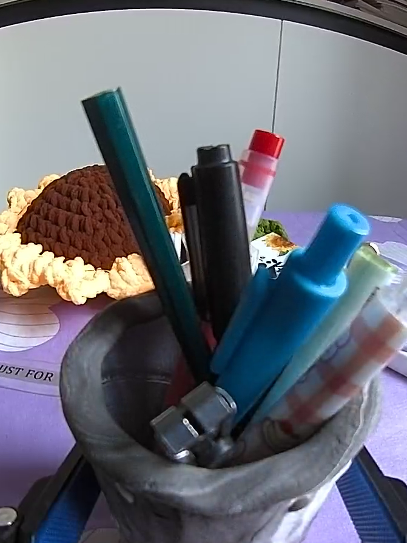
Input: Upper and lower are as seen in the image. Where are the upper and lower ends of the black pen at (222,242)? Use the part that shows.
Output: (215,145) and (228,339)
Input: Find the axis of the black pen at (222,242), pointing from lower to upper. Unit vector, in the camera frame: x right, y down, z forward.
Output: (-0.09, -0.95, -0.29)
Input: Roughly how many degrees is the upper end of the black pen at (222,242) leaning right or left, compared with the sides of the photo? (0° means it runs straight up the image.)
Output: Left by 4 degrees
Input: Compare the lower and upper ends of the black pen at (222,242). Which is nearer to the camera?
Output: Upper
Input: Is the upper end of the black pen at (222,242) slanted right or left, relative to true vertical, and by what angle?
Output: Left by 8 degrees
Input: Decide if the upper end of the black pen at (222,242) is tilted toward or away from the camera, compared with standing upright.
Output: Away
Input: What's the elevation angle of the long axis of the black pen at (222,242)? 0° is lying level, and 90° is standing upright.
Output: 78 degrees
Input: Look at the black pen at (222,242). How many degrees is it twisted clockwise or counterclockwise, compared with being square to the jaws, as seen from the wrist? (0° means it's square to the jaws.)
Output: Counterclockwise by 4 degrees
